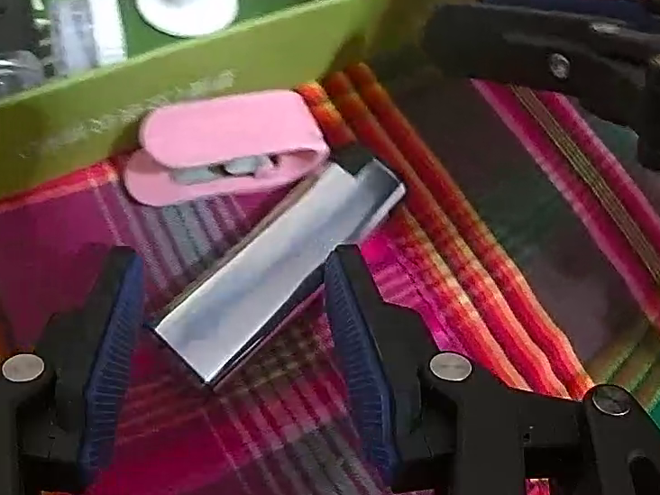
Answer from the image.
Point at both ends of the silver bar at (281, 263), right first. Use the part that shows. (380, 160) and (178, 361)
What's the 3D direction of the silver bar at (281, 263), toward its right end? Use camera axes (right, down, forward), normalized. x=0.60, y=-0.64, z=0.48
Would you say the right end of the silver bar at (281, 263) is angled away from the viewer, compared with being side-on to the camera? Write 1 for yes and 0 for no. 1
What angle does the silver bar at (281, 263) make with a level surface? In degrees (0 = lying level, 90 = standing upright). 1 degree
